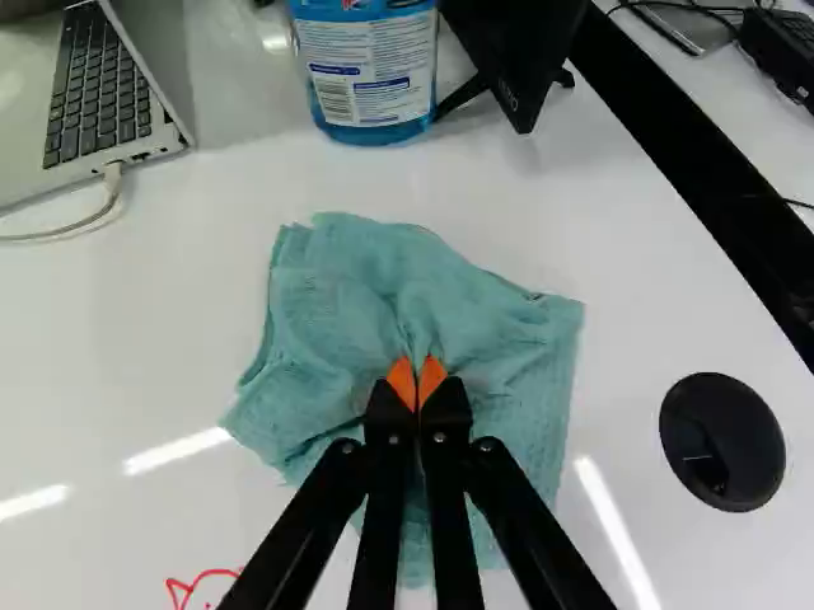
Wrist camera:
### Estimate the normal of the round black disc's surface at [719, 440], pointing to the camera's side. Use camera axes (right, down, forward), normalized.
(-0.05, -0.36, -0.93)

